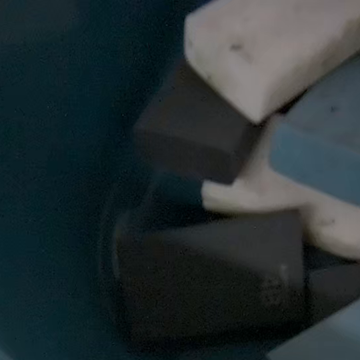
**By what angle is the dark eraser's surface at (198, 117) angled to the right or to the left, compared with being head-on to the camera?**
Left by 8°

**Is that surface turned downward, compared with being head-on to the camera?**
No

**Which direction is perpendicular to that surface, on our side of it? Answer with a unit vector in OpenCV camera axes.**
x=-0.13, y=-0.65, z=-0.75

